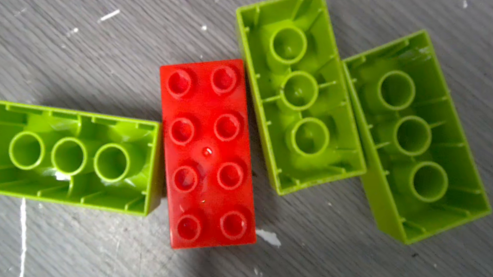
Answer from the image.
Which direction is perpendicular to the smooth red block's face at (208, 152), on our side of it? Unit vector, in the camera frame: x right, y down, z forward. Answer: x=0.06, y=-0.02, z=-1.00
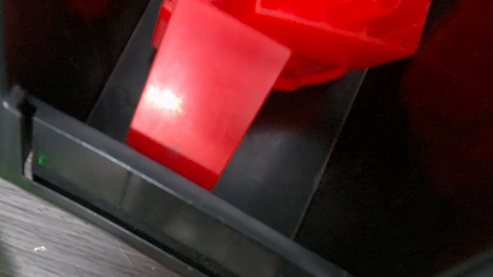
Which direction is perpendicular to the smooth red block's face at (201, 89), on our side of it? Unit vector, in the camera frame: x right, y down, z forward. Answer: x=0.14, y=0.11, z=-0.98
